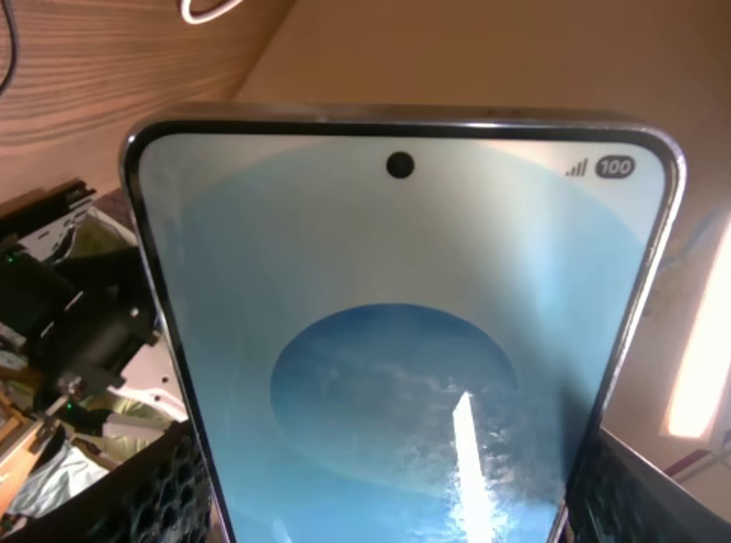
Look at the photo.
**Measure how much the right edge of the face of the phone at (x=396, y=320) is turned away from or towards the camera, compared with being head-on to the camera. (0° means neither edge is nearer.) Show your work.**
Normal (right, down, forward): [-0.07, 0.48, -0.87]
Result: 1 degree towards the camera

